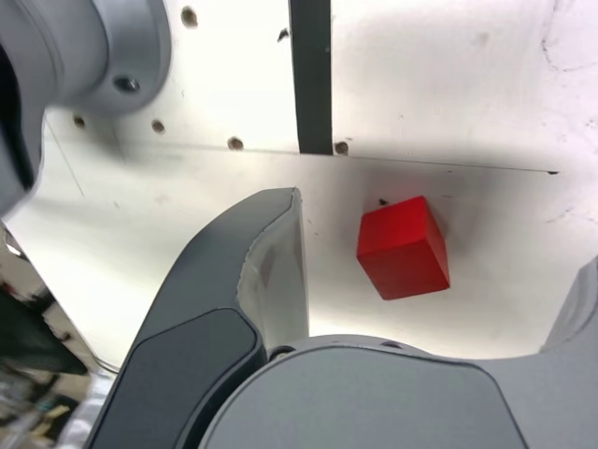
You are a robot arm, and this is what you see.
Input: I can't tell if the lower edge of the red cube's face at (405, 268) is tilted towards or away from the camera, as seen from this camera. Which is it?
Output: Away from the camera
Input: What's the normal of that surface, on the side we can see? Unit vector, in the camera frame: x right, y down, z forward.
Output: (-0.24, 0.60, -0.76)
